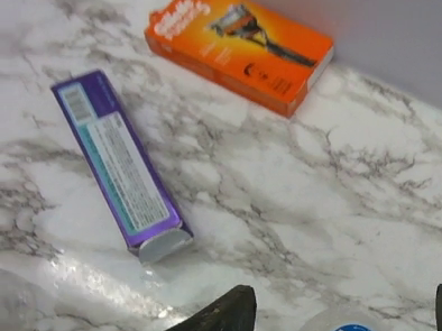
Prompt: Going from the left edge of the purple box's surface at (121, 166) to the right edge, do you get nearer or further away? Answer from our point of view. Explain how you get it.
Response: Normal (right, down, forward): x=-0.17, y=-0.49, z=-0.85
Result: Nearer.

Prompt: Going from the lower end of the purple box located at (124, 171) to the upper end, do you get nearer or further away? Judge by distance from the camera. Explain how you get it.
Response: Ends: upper (76, 76); lower (167, 255)
Axis, lower to upper (right, down, forward): x=-0.42, y=-0.75, z=0.51
Result: Further away.

